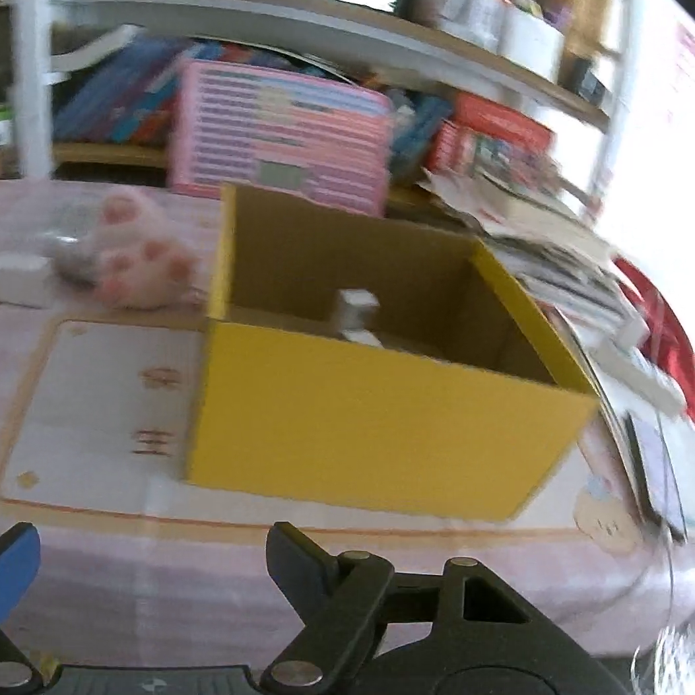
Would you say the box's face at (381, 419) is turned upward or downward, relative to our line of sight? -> down
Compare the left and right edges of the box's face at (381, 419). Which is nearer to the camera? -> left
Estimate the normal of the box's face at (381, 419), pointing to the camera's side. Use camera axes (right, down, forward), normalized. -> x=0.14, y=0.59, z=-0.80
